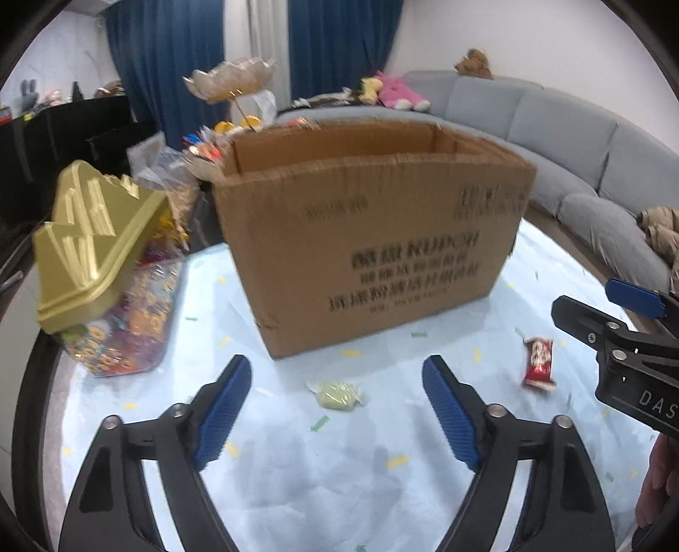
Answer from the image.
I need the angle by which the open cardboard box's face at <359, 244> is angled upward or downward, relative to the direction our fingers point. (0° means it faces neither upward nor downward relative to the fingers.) 29° downward
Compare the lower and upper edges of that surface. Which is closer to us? the upper edge
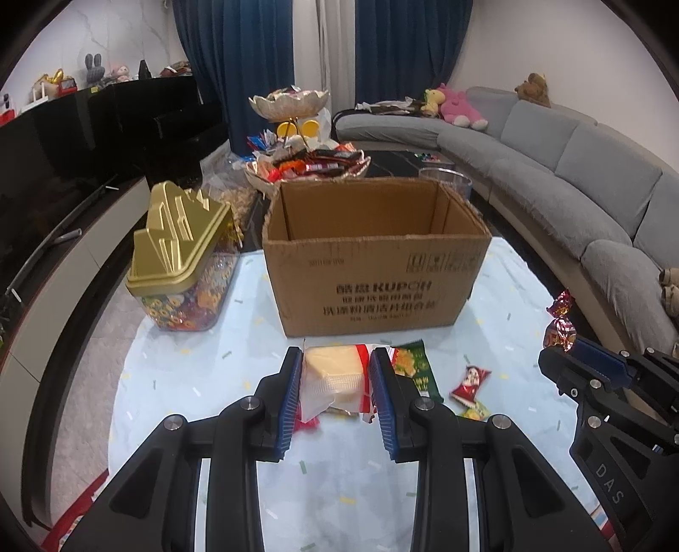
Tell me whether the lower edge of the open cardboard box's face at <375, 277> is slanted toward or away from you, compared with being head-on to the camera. away from me
